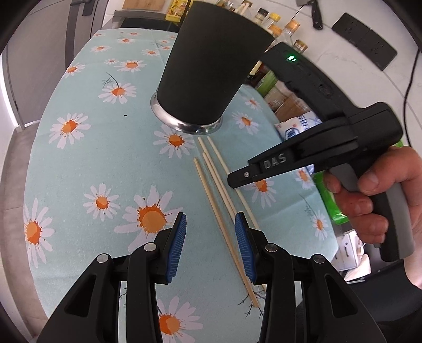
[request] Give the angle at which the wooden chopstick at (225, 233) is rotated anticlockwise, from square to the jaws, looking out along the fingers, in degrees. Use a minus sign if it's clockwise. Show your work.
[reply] Ends: upper (194, 157); lower (257, 307)
Axis, lower to upper (right, down, forward): x=-0.37, y=-0.86, z=0.36
Fingers: x=-0.01, y=-0.24, z=0.97
Result: 26
